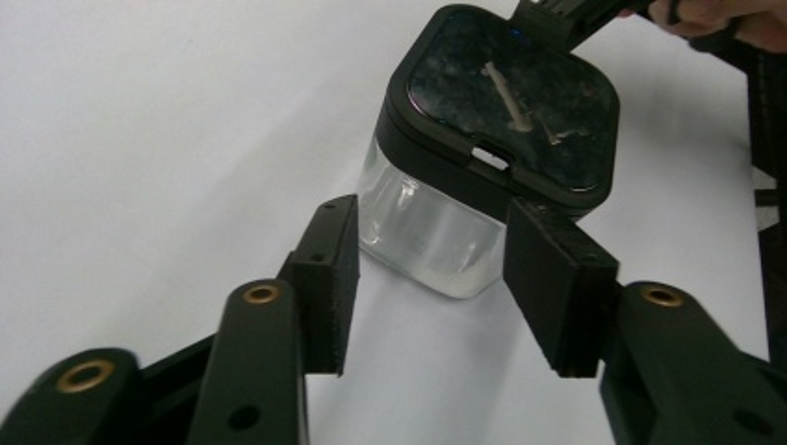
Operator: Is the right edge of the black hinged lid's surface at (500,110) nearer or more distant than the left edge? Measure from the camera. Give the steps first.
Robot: Normal (right, down, forward): x=0.22, y=-0.48, z=-0.85
Result: More distant.
